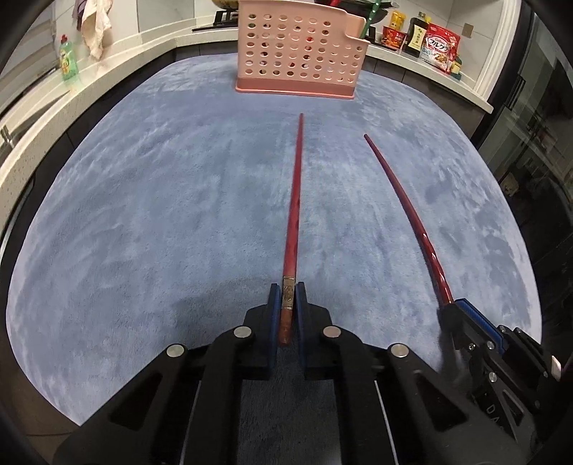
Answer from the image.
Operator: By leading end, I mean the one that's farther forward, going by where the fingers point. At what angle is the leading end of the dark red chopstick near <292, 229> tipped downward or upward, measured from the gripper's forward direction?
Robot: Up by 42 deg.
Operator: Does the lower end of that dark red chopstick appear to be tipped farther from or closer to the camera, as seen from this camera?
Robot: Closer.
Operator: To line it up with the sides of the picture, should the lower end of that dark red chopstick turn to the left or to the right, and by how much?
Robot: Turn it right by 4 deg.
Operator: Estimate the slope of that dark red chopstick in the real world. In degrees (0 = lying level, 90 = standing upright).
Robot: 1 deg.
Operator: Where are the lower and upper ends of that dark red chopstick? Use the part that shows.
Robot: <283, 345> and <301, 113>
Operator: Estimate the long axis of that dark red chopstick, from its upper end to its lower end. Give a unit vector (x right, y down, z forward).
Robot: x=-0.08, y=0.84, z=-0.54
